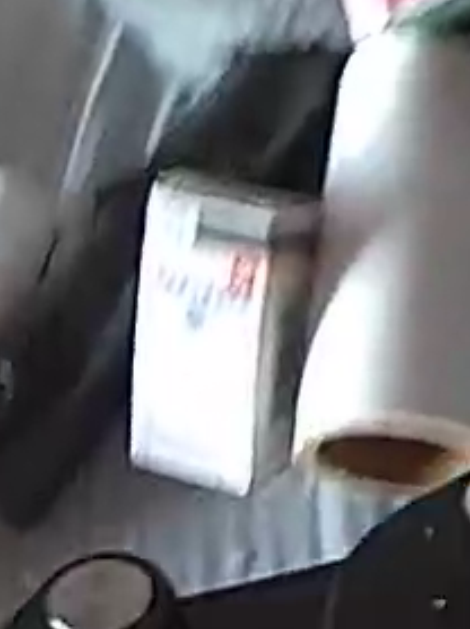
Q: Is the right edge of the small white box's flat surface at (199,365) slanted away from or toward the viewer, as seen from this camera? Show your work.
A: Normal (right, down, forward): x=-0.34, y=0.09, z=-0.93
Result: toward the viewer
